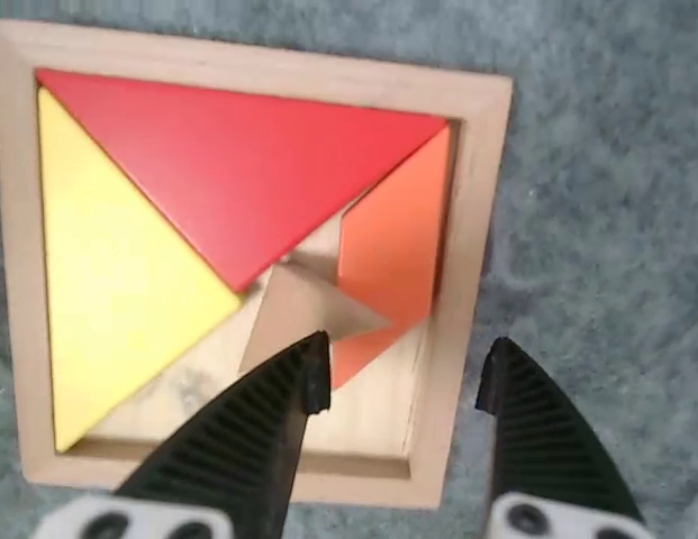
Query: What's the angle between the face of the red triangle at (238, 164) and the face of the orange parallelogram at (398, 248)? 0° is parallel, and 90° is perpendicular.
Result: 2°
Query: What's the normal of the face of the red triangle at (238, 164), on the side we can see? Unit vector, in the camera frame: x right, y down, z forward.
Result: (0.00, 0.23, -0.97)
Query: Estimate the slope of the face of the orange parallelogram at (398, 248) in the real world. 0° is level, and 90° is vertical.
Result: 4°
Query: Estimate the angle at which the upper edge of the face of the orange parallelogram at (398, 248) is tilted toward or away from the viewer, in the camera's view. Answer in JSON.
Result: {"direction": "toward", "degrees": 13}
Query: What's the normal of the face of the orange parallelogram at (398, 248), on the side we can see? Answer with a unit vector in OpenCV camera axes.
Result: (-0.01, 0.26, -0.97)
